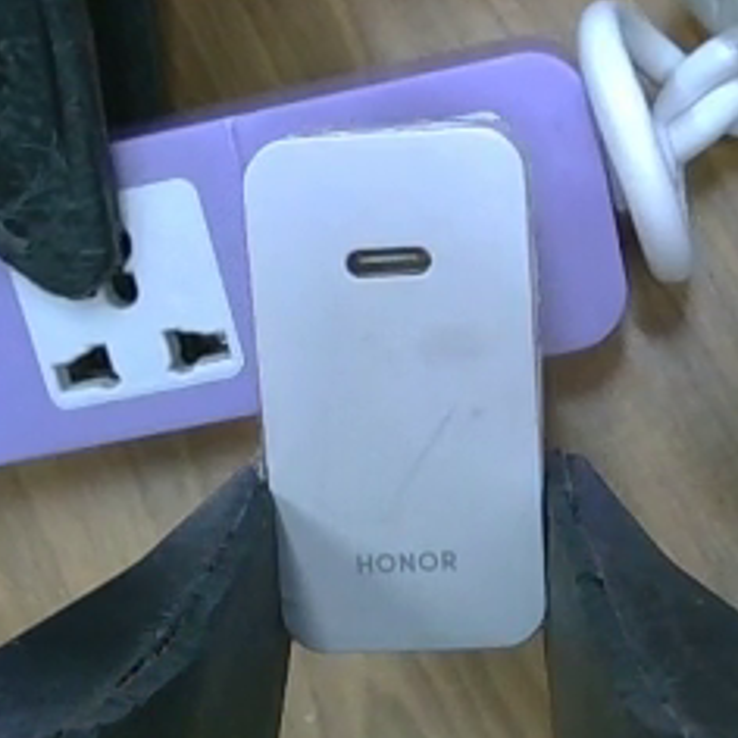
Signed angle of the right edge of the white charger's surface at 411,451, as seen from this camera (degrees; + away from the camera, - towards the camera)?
-1
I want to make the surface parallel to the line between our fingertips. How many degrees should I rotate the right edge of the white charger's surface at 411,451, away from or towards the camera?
turn it 1° towards the camera
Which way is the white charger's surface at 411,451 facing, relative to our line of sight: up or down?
down
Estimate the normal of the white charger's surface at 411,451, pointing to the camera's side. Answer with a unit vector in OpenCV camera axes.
x=-0.06, y=0.21, z=-0.98
